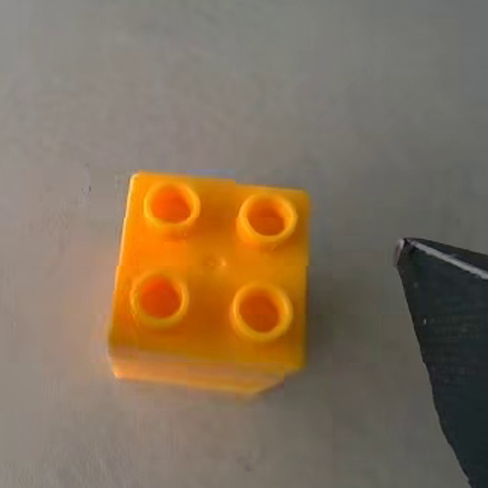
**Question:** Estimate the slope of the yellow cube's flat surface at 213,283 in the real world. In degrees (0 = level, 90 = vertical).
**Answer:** 2°

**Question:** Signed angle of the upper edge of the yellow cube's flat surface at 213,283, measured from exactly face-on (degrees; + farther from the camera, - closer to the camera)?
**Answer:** 19

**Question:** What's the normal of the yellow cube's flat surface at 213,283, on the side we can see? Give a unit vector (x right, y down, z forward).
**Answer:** [0.13, -0.39, -0.91]

